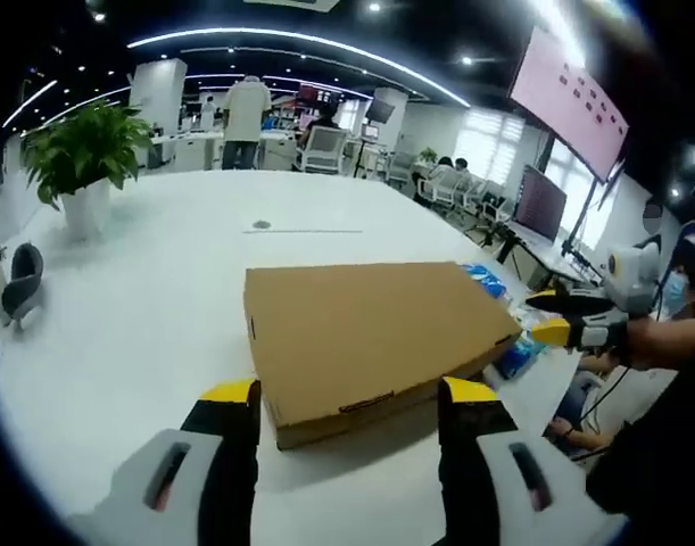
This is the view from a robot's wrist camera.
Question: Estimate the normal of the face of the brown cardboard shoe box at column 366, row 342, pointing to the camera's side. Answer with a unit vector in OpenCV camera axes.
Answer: x=0.22, y=-0.80, z=-0.57

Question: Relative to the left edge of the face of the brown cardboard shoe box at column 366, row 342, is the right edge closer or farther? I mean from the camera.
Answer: farther

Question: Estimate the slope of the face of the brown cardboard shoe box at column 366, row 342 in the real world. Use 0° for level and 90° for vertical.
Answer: 1 degree

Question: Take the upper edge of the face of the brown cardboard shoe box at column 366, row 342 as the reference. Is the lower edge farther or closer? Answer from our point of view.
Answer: closer

